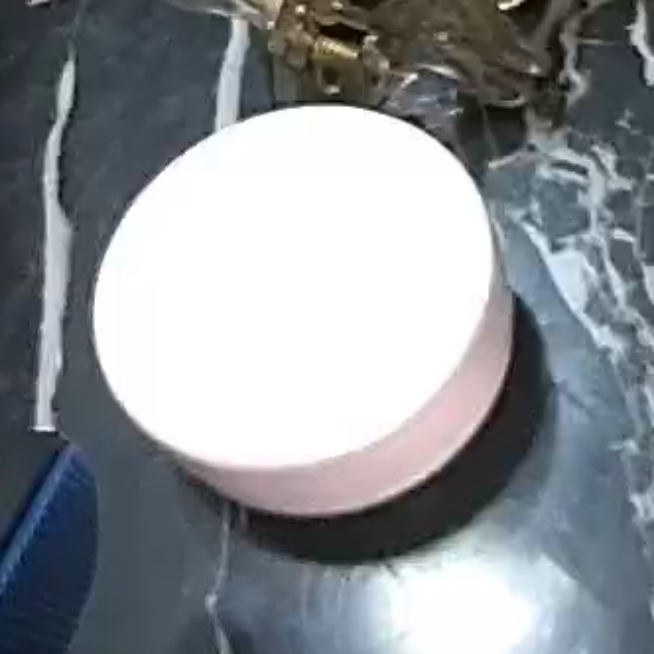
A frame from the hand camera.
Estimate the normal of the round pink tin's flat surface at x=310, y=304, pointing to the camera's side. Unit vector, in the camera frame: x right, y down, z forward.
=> (-0.26, -0.45, -0.85)
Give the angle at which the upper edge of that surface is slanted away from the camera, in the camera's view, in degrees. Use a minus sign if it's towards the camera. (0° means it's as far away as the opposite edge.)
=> 29
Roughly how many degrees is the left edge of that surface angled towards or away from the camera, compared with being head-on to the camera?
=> away by 18 degrees
